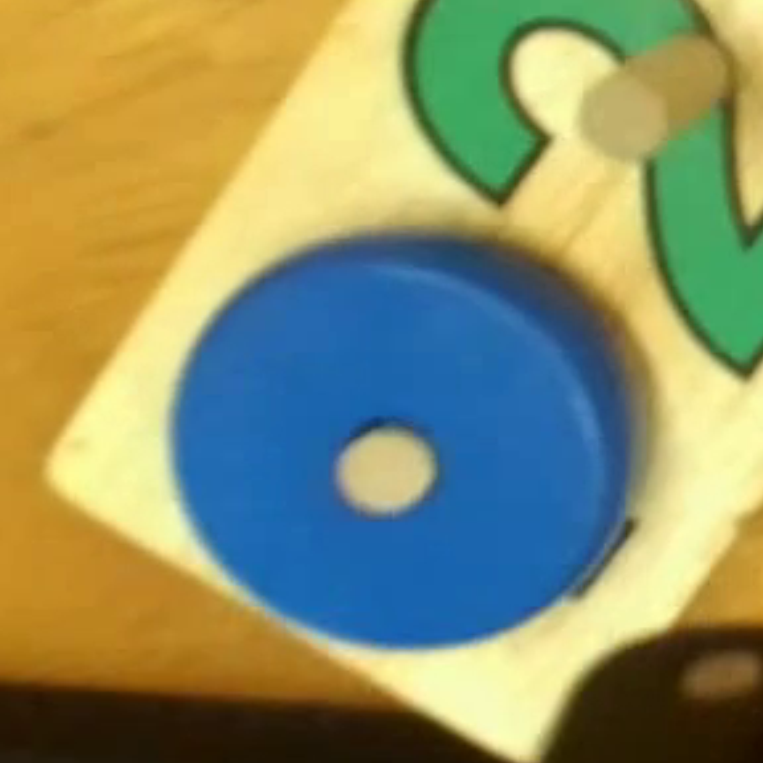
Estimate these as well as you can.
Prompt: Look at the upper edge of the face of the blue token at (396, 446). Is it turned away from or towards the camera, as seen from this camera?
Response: Towards

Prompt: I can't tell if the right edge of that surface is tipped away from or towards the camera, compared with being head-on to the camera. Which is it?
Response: Towards

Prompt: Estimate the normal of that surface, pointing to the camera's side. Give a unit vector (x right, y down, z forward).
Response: [-0.39, 0.30, -0.87]

